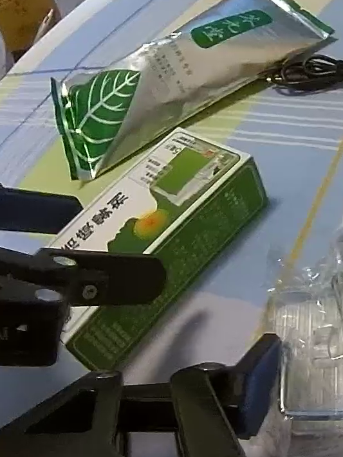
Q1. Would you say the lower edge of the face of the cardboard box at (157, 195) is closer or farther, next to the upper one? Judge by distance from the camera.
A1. Closer.

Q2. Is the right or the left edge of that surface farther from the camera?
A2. Left.

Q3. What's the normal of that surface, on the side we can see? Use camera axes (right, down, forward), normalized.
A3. [-0.34, -0.63, -0.70]

